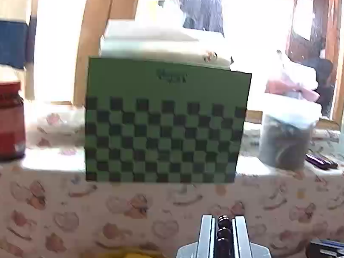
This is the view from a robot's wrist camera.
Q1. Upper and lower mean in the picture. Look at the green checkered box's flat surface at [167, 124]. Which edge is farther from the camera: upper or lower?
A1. Lower.

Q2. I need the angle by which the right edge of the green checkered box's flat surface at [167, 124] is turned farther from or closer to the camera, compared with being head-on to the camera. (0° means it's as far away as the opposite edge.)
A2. 7 degrees farther.

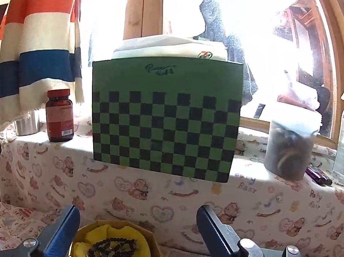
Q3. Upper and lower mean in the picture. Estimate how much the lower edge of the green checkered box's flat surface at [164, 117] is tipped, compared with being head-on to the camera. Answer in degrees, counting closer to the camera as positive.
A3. -7

